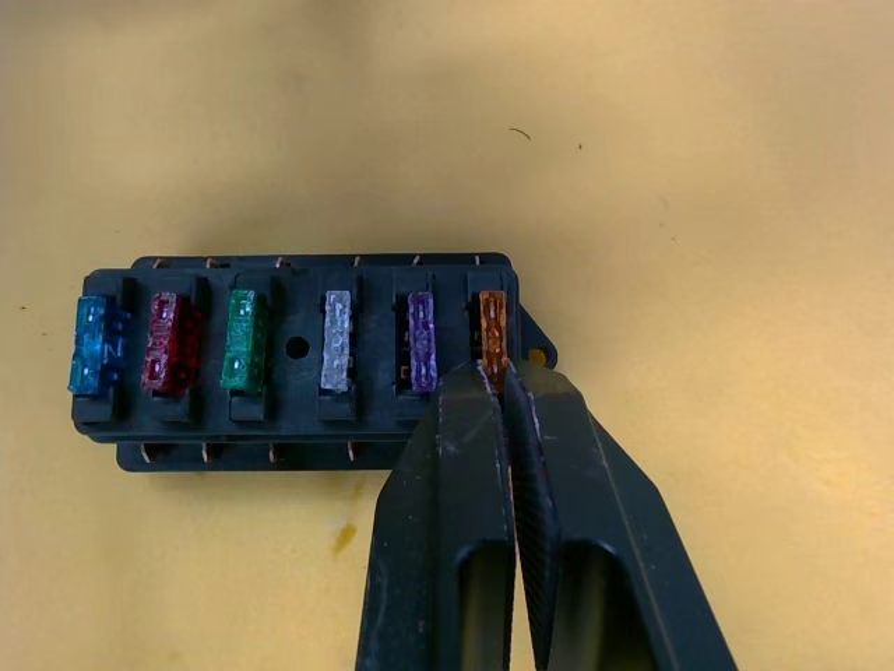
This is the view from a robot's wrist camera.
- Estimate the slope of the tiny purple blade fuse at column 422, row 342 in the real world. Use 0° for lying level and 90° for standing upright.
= 6°
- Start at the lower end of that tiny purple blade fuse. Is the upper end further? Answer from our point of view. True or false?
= true
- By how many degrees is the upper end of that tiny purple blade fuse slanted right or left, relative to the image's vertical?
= 3° left
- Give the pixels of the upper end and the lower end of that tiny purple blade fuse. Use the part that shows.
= column 420, row 292 and column 424, row 392
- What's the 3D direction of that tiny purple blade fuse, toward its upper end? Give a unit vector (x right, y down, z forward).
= x=-0.06, y=-0.96, z=0.29
